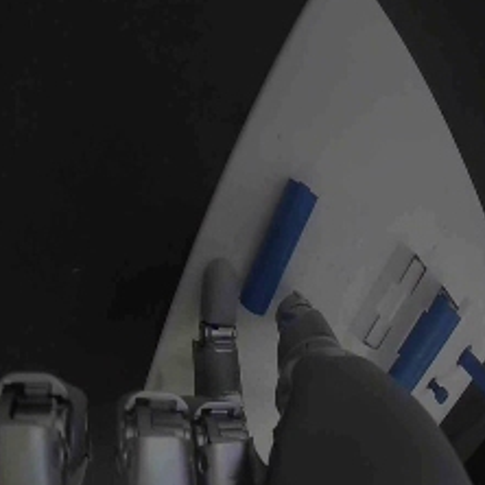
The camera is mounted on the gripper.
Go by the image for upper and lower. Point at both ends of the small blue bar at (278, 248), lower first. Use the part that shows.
(251, 311) and (306, 185)
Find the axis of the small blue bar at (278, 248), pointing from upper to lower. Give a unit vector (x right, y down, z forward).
[-0.43, 0.88, 0.20]
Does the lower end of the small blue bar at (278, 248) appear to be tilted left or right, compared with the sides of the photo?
left
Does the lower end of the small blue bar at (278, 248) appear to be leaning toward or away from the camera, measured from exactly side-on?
away
